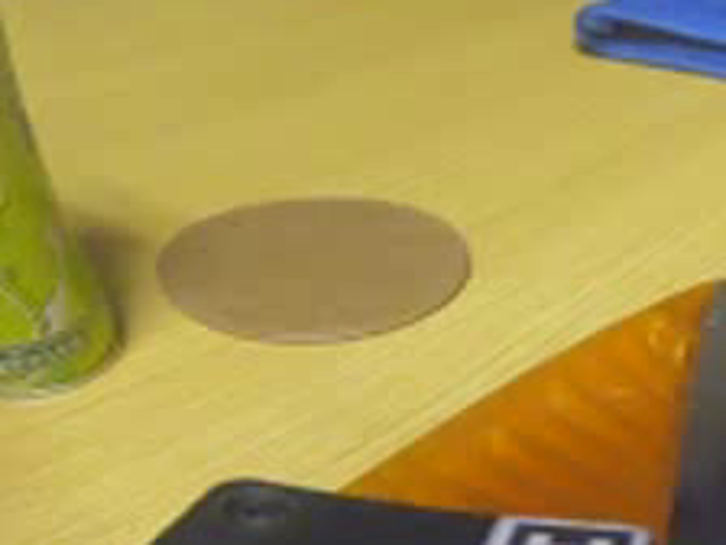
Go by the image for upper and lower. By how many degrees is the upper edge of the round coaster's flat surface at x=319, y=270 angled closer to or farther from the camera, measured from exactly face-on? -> Farther from the camera by 57 degrees
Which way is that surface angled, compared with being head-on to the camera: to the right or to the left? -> To the left
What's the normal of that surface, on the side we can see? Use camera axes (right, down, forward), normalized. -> (-0.16, -0.82, -0.55)
